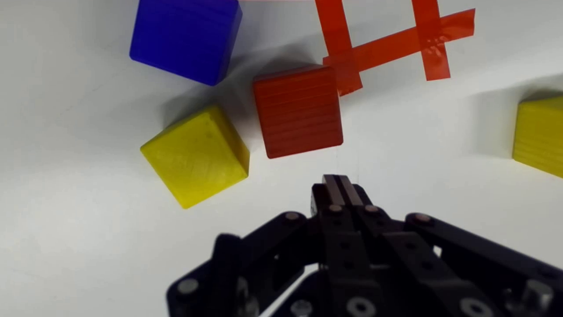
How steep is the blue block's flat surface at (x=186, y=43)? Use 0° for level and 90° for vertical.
1°
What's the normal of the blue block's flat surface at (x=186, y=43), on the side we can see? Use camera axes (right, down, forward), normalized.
[0.07, 0.32, -0.95]
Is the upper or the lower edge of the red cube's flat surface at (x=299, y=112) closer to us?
upper
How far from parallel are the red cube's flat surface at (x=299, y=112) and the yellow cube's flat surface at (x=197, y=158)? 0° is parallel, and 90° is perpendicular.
3°
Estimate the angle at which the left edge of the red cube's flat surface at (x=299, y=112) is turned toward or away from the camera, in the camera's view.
8° toward
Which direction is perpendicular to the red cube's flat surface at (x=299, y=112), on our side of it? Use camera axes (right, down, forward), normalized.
[0.07, 0.34, -0.94]
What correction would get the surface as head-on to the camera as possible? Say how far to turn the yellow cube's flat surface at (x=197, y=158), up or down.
turn it 17° up
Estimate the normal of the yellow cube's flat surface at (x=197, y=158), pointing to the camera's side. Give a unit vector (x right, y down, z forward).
[0.09, 0.29, -0.95]
